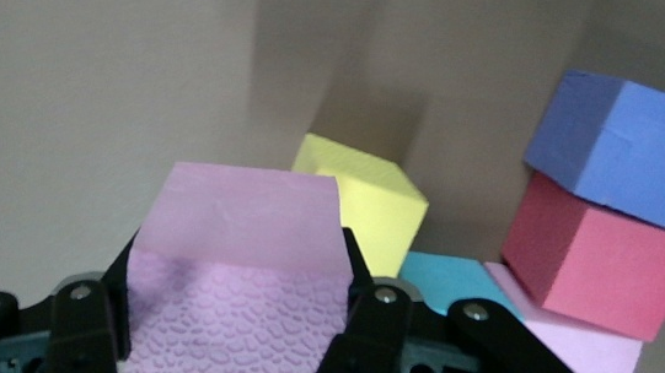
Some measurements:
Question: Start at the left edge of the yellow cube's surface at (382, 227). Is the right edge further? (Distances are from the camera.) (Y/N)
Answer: Y

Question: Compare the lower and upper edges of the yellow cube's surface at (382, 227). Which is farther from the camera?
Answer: The lower edge

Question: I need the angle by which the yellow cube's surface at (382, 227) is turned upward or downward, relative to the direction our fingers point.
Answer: 3 degrees downward

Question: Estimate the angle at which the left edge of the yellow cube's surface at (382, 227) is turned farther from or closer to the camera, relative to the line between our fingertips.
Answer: 5 degrees closer to the camera

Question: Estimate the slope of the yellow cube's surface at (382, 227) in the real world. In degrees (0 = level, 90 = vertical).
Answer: 3 degrees

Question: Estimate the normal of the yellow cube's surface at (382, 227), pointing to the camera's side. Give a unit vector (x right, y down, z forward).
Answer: [0.19, 0.34, -0.92]

